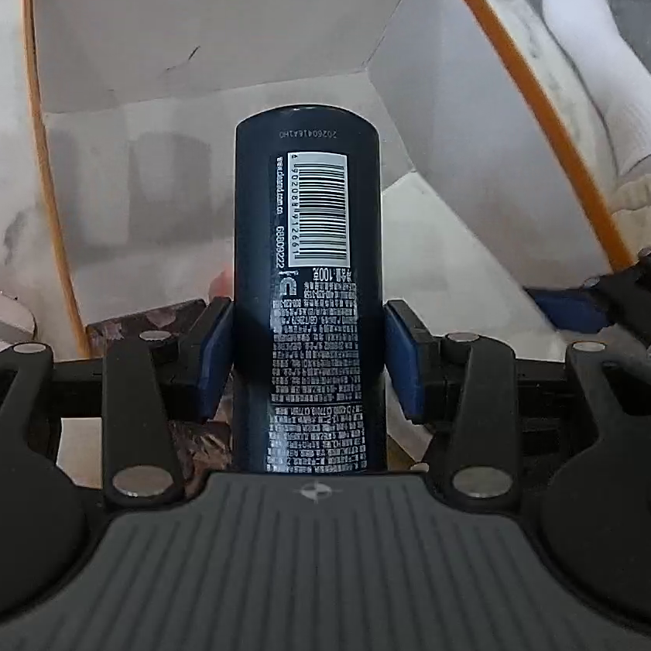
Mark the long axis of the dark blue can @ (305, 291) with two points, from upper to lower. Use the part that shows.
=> (301, 105) and (310, 476)
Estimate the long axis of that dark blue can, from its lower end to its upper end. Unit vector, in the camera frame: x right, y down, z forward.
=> (-0.03, -1.00, 0.05)
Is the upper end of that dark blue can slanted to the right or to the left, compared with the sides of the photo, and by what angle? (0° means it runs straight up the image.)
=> left by 1 degree
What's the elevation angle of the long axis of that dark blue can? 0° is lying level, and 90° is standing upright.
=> 11 degrees
